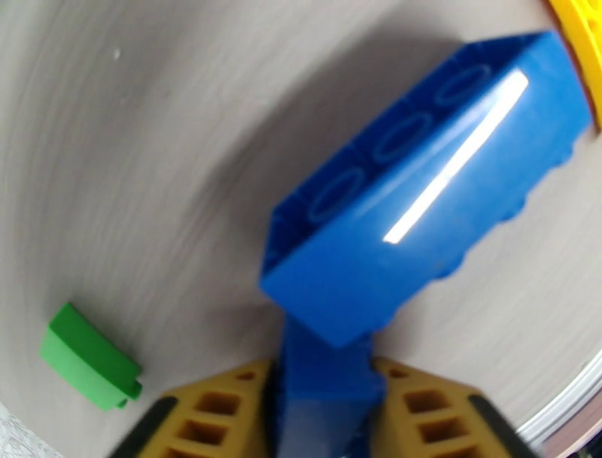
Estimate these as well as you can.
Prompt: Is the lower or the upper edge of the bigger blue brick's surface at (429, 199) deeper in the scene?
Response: lower

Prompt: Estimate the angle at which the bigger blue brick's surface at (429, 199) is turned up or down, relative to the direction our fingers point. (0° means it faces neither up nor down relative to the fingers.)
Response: 6° up

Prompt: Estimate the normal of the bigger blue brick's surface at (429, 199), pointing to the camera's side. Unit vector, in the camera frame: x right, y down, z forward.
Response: (-0.02, 0.39, -0.92)

